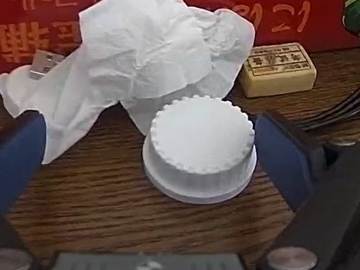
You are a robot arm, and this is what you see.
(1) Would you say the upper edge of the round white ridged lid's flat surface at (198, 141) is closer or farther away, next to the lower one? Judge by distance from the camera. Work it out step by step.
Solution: Normal (right, down, forward): x=0.06, y=-0.53, z=-0.85
Result: farther away
